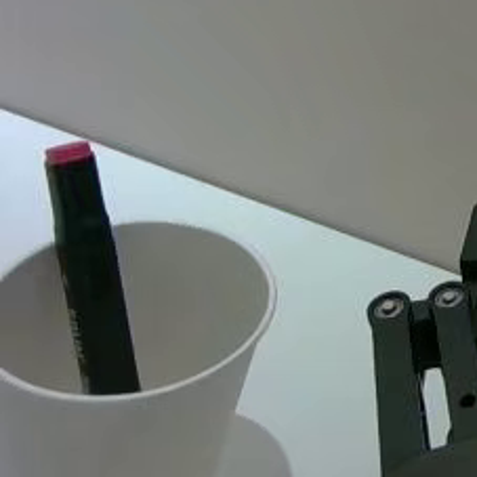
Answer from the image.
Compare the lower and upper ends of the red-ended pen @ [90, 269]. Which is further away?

Lower.

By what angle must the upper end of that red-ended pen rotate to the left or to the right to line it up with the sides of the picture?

Turn it right by 11 degrees.

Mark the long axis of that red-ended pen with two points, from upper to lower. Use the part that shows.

[66, 144] and [115, 399]

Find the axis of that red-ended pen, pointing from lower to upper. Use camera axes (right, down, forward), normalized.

(-0.22, -0.94, -0.27)

